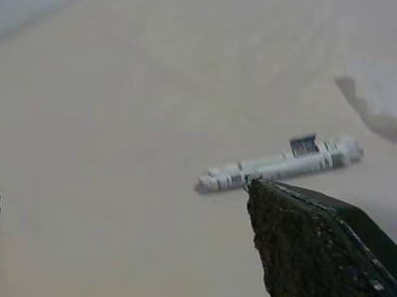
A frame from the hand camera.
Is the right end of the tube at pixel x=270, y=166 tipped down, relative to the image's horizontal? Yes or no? no
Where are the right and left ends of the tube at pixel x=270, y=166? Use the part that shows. x=361, y=145 and x=193, y=184
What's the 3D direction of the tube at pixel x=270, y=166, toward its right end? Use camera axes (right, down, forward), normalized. (0.97, -0.25, 0.04)
